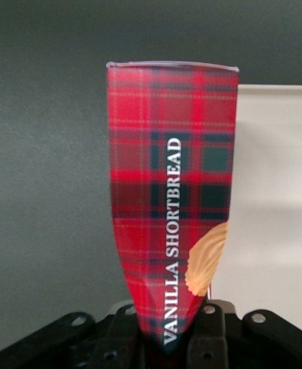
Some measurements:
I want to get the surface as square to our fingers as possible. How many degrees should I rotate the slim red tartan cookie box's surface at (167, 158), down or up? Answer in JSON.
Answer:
{"turn": "up", "degrees": 2}
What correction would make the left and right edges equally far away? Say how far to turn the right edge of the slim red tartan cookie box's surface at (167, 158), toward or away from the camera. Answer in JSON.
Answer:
{"turn": "away", "degrees": 2}
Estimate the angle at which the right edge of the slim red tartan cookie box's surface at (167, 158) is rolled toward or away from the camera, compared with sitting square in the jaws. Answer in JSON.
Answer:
{"direction": "away", "degrees": 3}
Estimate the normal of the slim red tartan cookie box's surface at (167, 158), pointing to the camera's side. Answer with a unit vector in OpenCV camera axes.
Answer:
[-0.08, 0.19, -0.98]
